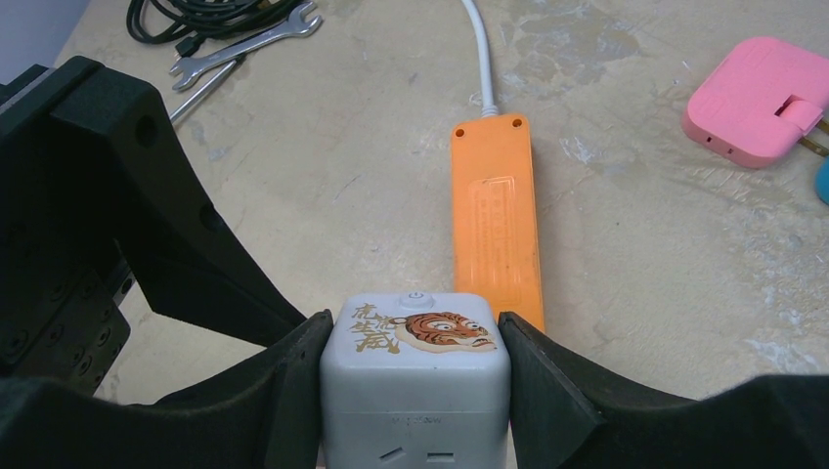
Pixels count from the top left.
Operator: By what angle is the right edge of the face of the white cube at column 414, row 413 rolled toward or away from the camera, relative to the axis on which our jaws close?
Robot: 0°.
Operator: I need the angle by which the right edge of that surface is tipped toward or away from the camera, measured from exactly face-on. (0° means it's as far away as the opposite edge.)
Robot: 0°.
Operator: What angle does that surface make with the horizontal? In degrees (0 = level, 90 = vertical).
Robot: 31°.
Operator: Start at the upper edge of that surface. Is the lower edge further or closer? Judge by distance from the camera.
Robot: Further.
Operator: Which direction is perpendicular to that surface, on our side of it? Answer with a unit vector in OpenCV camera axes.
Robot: [-0.01, 0.17, -0.98]
